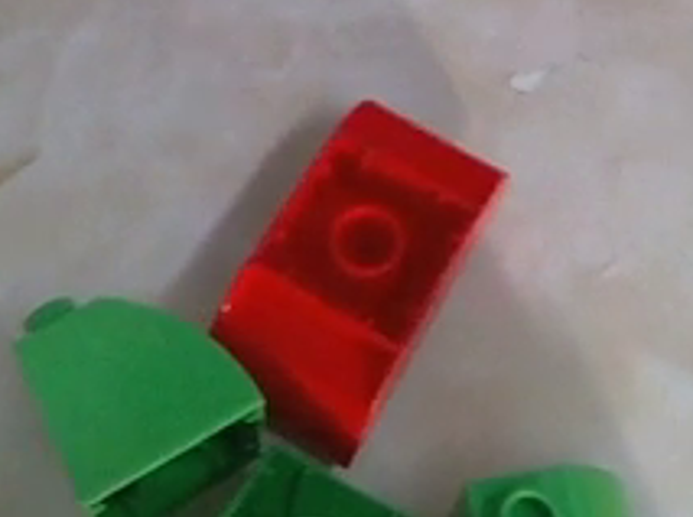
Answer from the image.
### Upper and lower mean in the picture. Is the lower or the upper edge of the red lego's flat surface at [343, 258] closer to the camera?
lower

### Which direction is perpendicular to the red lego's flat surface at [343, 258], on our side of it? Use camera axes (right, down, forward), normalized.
x=0.07, y=-0.43, z=-0.90

